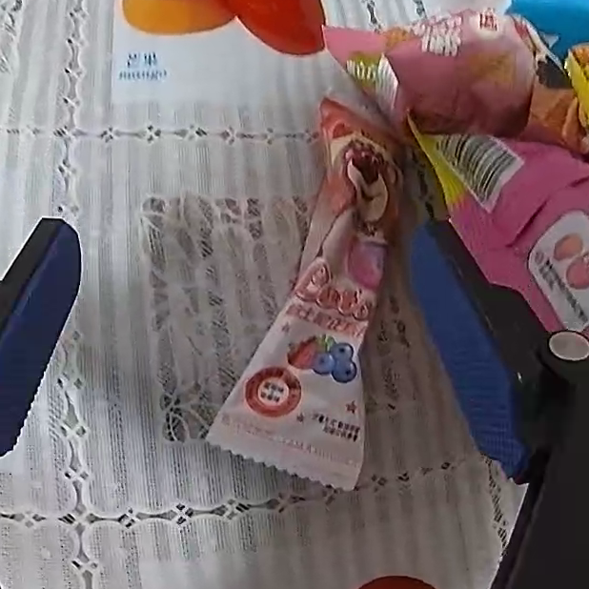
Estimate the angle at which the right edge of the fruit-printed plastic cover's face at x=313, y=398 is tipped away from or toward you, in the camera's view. away by 3°
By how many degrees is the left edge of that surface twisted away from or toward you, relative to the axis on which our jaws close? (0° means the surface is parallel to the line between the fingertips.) away by 4°
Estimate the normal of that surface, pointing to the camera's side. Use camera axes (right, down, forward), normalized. [0.02, -0.30, -0.95]
